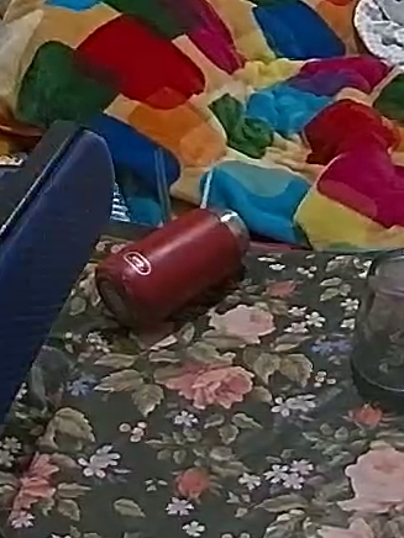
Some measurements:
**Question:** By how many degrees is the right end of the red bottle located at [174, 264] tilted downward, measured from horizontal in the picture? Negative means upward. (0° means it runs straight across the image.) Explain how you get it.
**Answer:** Ends: right [242, 221]; left [105, 307]
Result: -32

